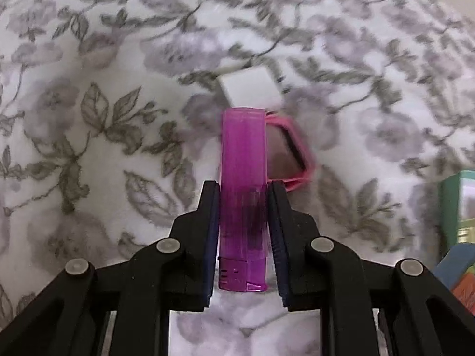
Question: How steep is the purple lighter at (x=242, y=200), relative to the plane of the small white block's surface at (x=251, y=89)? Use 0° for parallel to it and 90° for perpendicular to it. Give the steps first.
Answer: Ends: upper (x=242, y=107); lower (x=243, y=291)
Axis, lower to upper (right, down, forward): (0.00, -0.99, 0.15)
Other normal: (0.14, -0.30, -0.95)
Result: 8°

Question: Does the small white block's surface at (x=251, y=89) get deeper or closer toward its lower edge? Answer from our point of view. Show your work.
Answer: Normal (right, down, forward): (0.14, -0.30, -0.95)
Result: Closer

